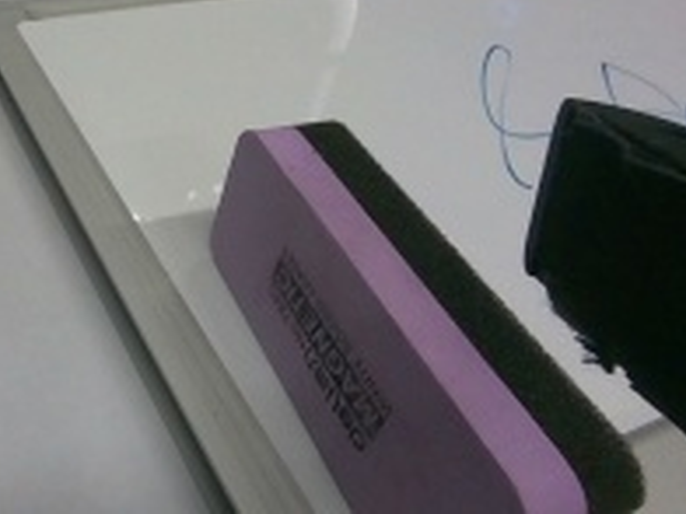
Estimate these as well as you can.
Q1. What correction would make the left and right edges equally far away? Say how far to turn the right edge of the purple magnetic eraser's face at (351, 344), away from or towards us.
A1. turn it away from us by 53 deg

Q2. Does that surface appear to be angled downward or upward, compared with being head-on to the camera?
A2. down

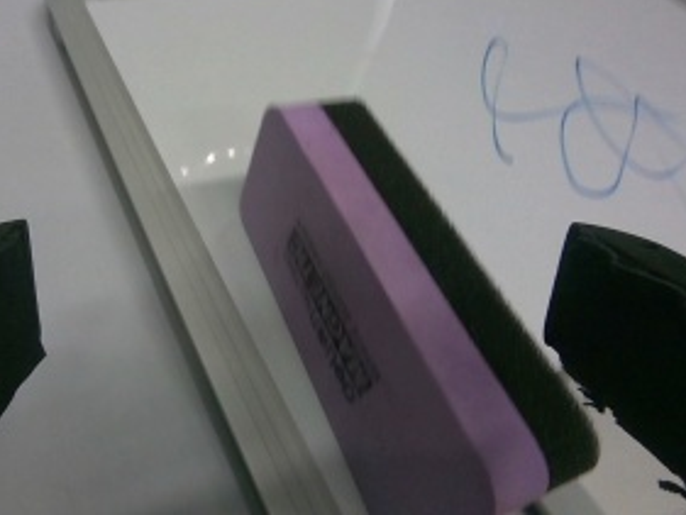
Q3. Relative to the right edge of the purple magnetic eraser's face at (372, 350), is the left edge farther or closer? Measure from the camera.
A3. farther

